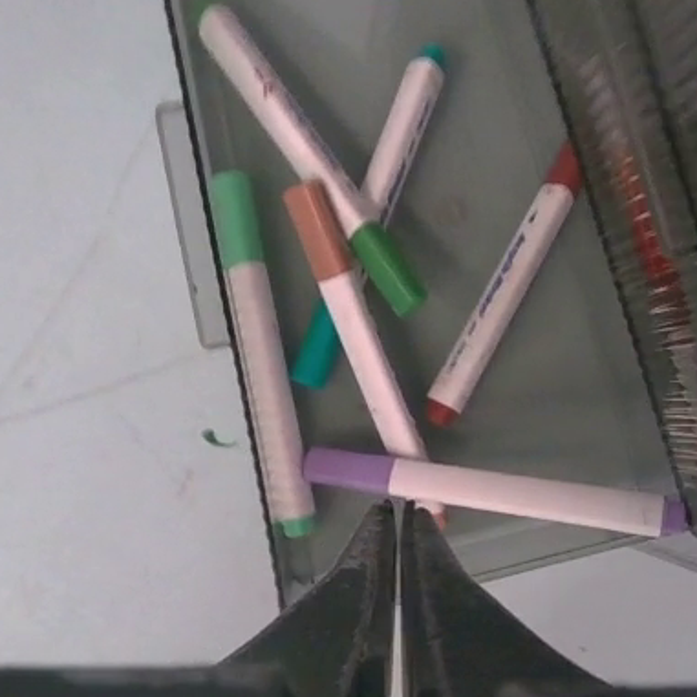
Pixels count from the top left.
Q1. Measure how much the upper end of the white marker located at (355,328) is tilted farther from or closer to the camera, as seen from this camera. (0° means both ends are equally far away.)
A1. Closer to the camera by 6 degrees.

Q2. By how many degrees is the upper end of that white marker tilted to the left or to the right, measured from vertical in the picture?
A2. To the left by 22 degrees.

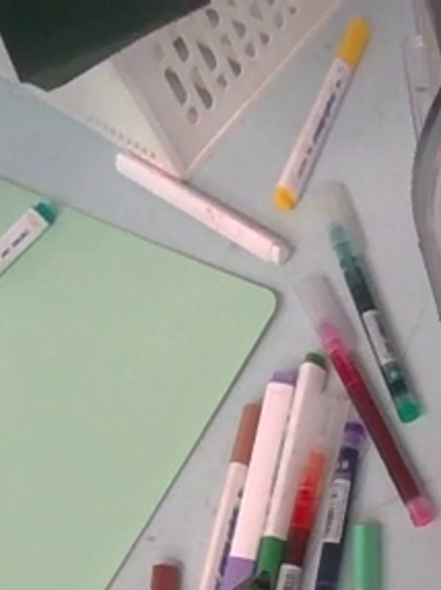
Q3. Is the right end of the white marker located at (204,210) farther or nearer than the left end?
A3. Nearer.

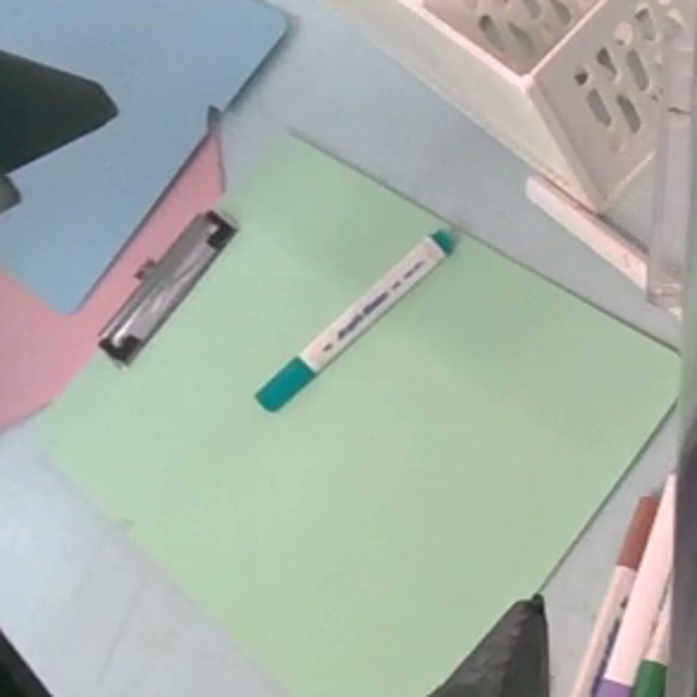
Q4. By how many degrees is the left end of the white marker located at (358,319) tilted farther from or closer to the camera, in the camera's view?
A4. Farther from the camera by 5 degrees.

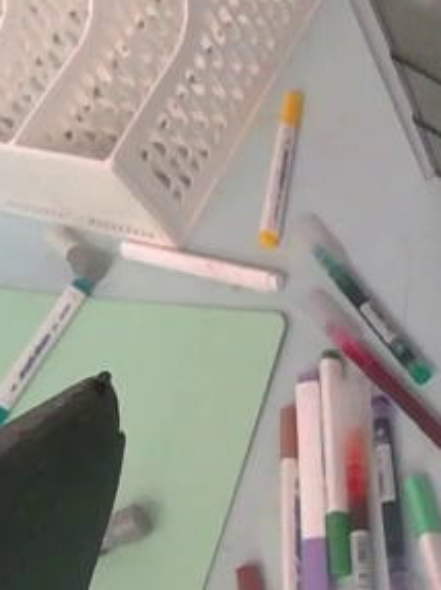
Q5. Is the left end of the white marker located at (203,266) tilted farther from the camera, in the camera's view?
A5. Yep.

